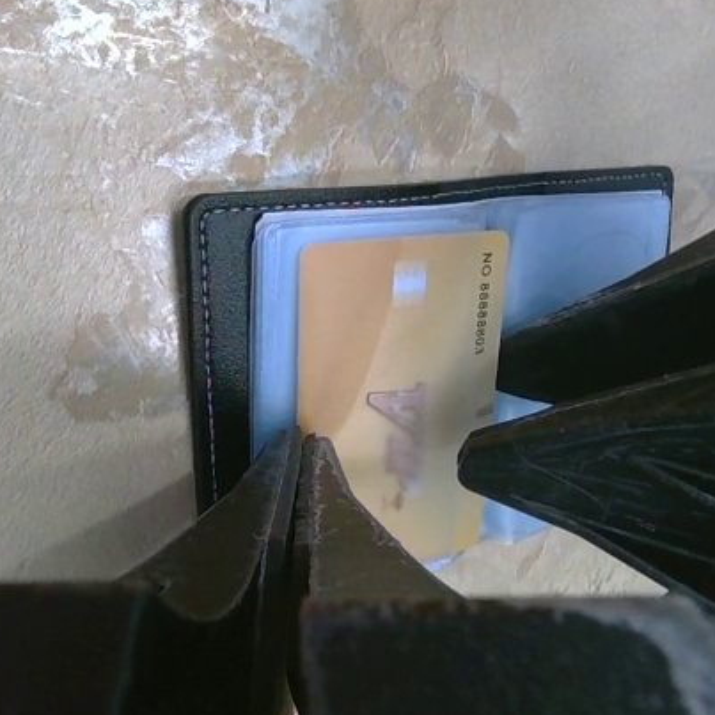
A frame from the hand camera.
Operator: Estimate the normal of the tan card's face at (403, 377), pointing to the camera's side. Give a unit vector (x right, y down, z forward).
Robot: x=0.48, y=0.29, z=-0.83
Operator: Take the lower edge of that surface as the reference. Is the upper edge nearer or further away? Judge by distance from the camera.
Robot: nearer
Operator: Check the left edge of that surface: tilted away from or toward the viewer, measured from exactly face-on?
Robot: toward
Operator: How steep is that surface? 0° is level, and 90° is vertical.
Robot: 6 degrees
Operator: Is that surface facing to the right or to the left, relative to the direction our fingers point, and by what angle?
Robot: 30 degrees right
